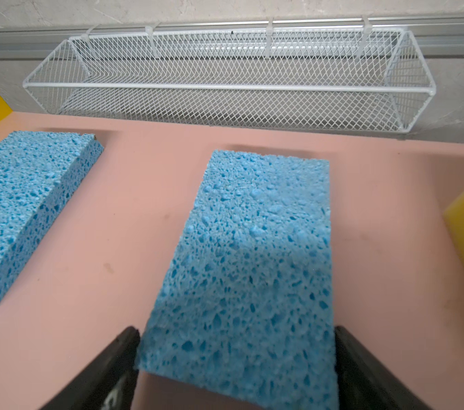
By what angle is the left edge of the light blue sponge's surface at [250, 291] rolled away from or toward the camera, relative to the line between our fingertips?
4° away

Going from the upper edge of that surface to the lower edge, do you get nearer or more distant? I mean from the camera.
Nearer

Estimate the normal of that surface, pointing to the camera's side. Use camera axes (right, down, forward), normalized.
(-0.08, -0.63, -0.77)

